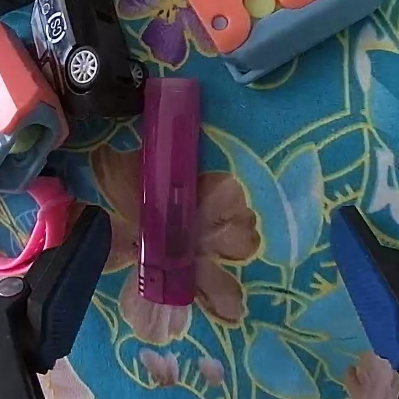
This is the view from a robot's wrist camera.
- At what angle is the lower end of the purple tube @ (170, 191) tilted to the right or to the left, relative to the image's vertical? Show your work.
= Ends: lower (169, 305); upper (173, 78)
Result: Left by 1 deg
